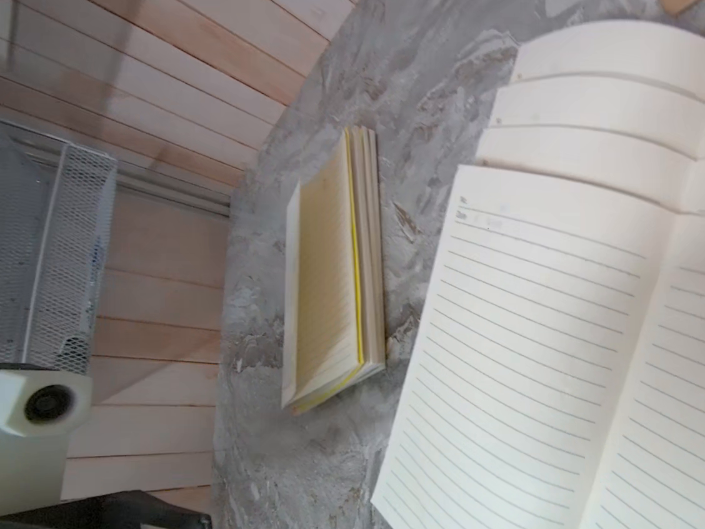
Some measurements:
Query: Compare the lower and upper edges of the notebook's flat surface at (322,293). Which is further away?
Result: the upper edge
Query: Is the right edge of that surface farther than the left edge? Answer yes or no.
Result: no
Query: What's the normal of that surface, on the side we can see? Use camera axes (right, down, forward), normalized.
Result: [-0.88, -0.23, -0.42]
